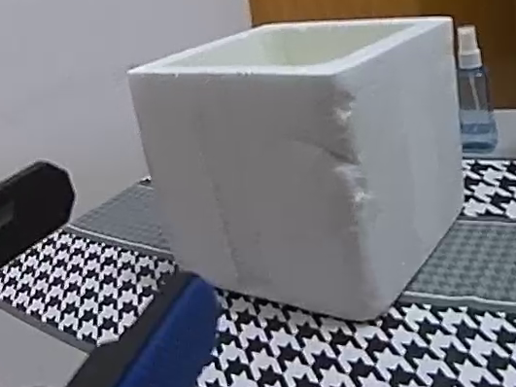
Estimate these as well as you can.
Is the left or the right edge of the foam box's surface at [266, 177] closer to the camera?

the right edge

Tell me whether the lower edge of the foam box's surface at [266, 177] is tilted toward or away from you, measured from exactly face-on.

away from me

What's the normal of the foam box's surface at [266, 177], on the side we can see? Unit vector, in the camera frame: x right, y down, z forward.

[-0.59, 0.42, -0.69]

